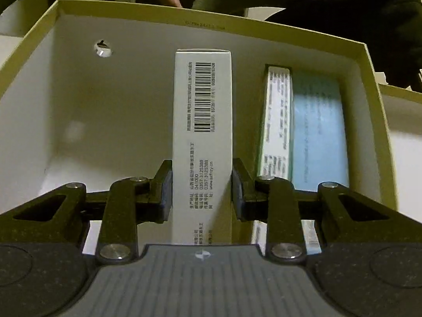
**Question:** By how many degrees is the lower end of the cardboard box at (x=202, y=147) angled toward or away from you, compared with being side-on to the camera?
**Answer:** Toward me by 8°.

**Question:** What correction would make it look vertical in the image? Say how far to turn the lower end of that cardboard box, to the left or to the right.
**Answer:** Turn it to the left by 1°.

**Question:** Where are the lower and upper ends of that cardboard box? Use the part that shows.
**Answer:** (x=204, y=244) and (x=201, y=50)

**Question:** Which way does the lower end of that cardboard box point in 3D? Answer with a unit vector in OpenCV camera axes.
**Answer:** (0.02, 1.00, -0.08)

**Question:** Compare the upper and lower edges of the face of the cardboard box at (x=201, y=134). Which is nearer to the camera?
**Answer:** The lower edge.

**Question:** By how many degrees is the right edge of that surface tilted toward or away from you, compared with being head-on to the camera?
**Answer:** Away from me by 1°.

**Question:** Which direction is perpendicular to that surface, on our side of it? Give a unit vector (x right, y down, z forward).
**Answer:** (0.06, -0.09, -0.99)

